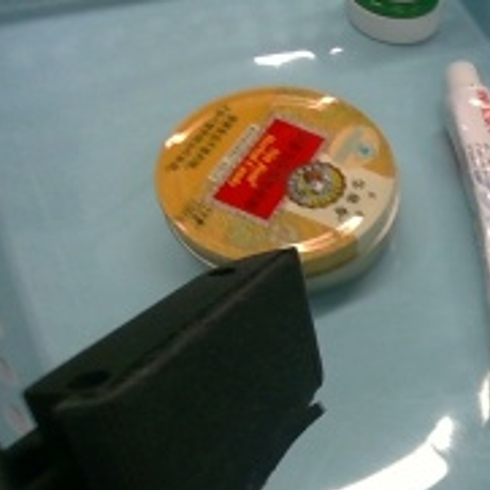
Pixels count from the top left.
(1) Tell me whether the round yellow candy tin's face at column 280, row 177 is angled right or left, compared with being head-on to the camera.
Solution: Left.
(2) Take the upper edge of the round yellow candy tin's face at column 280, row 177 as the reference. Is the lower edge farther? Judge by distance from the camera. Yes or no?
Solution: No.
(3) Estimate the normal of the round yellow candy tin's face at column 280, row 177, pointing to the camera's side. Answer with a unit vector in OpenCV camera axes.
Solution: (-0.22, -0.53, -0.82)
